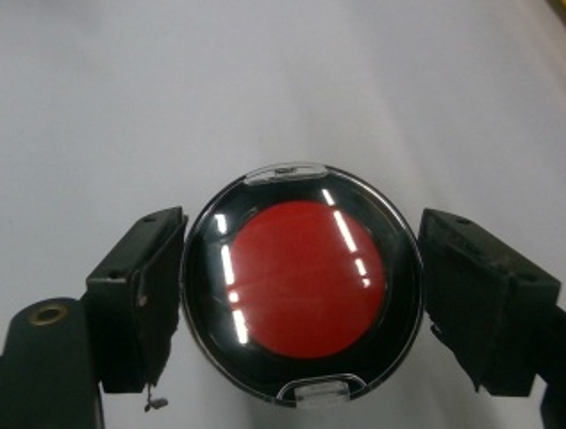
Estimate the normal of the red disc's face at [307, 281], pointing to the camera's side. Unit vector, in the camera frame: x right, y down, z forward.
[0.03, -0.36, -0.93]
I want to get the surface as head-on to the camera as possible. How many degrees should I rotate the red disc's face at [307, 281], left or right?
turn it 5° left
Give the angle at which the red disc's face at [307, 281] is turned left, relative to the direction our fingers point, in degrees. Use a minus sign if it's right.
2
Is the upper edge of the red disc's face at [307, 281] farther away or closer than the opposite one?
farther away
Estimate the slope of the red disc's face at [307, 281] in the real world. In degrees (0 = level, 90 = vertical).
4°
